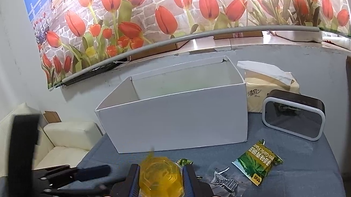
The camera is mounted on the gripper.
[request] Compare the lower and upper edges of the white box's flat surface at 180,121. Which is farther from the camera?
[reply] The lower edge.
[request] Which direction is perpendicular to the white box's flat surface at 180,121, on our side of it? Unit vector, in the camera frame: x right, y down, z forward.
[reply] [-0.12, 0.45, -0.88]
